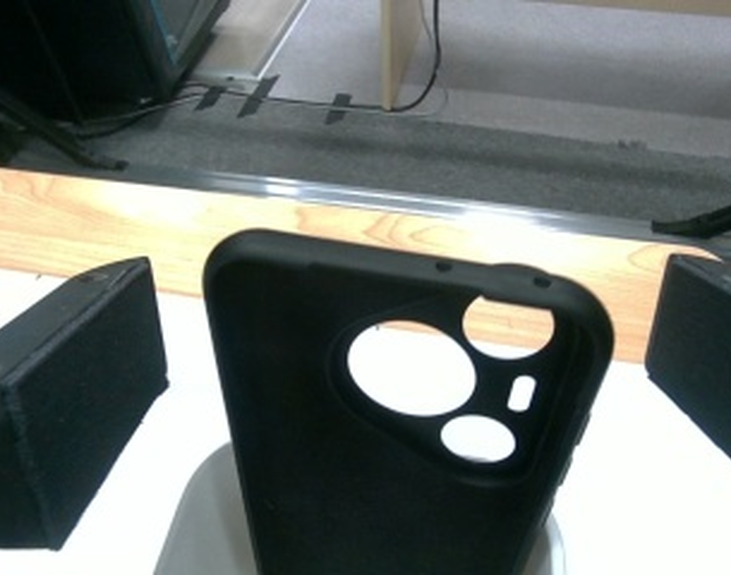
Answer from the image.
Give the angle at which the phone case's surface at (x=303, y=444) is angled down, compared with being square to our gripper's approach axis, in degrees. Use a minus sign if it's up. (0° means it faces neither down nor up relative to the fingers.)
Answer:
17
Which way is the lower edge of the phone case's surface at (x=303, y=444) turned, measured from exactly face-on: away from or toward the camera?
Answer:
Away.
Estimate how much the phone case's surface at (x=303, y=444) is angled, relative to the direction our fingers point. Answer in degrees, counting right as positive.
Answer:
-9
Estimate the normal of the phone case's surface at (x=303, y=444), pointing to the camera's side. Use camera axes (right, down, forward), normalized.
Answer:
x=-0.15, y=0.56, z=-0.81
